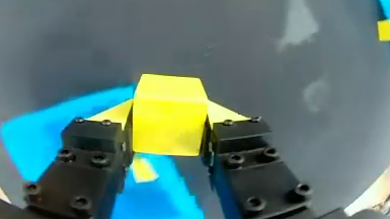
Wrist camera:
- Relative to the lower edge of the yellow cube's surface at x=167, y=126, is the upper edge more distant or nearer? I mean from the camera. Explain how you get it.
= Normal (right, down, forward): [0.09, 0.41, -0.91]
Result: Nearer
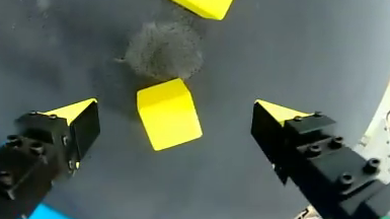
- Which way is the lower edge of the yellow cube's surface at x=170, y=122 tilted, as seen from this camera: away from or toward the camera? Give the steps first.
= Normal (right, down, forward): [0.25, 0.39, -0.89]
Result: Away from the camera
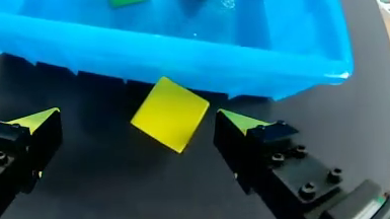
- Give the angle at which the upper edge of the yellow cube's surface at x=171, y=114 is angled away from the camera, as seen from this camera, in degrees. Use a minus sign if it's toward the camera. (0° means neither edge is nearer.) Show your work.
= Normal (right, down, forward): [0.23, -0.12, -0.97]
Result: 6
